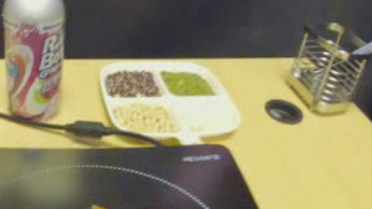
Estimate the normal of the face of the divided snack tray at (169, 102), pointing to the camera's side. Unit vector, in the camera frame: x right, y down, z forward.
(0.21, -0.79, -0.58)
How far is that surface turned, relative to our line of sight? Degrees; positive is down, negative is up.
-54
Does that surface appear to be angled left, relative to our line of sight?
nope
